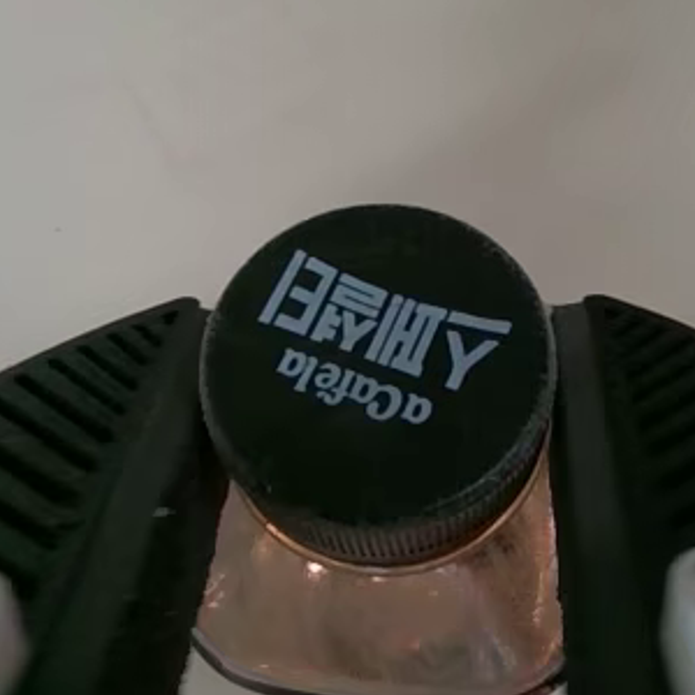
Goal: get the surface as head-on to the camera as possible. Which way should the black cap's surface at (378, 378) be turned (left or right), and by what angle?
Turn it right by 5 deg
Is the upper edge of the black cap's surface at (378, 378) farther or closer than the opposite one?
Farther
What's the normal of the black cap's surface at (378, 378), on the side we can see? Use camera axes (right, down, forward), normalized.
[-0.10, -0.44, -0.89]
